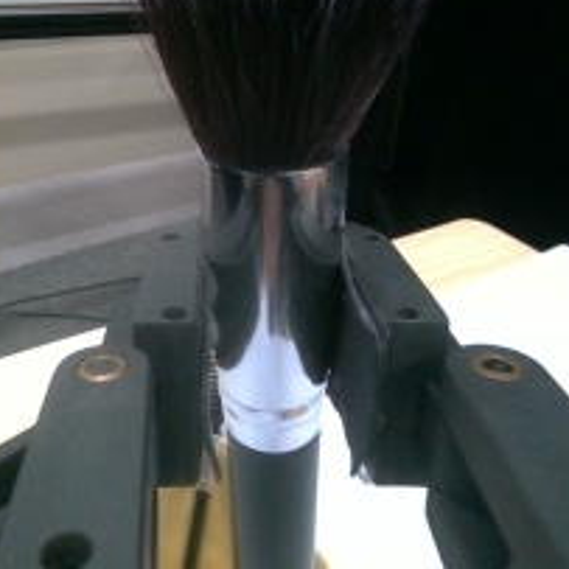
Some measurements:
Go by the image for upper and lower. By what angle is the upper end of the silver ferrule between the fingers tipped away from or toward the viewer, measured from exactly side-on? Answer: 31 deg toward.
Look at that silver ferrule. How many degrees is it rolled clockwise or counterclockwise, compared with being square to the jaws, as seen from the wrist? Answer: 3 deg CCW.
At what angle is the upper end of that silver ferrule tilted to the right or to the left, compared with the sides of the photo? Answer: 0 deg.
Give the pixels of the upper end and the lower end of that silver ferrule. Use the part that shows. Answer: (x=274, y=157) and (x=274, y=453)
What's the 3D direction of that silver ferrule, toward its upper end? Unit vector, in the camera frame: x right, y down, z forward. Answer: x=0.01, y=-0.89, z=-0.46
